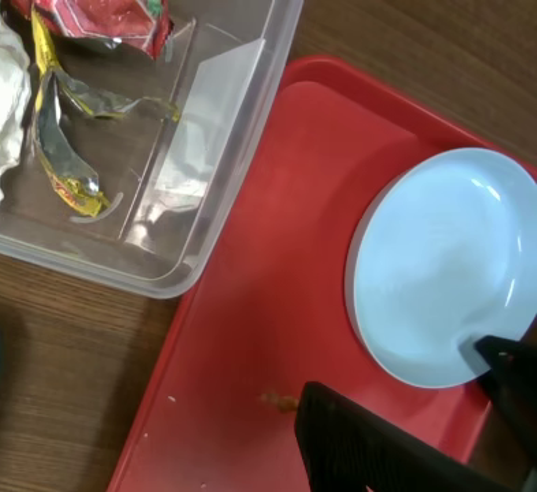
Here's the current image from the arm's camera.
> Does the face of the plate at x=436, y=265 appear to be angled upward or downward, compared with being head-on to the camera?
Downward
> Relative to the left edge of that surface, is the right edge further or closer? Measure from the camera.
Further
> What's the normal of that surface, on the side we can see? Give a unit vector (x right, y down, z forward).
(0.52, 0.12, -0.85)
